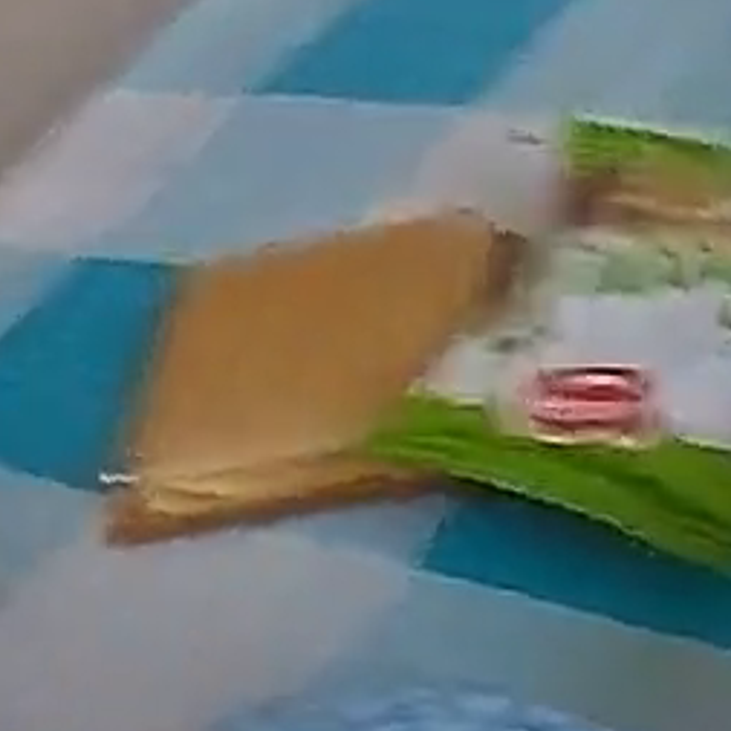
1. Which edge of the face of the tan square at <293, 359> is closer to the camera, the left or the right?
The right edge
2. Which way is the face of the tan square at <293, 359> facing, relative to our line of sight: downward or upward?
Upward
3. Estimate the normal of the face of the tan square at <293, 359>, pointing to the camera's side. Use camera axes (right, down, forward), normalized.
(-0.32, -0.76, -0.57)
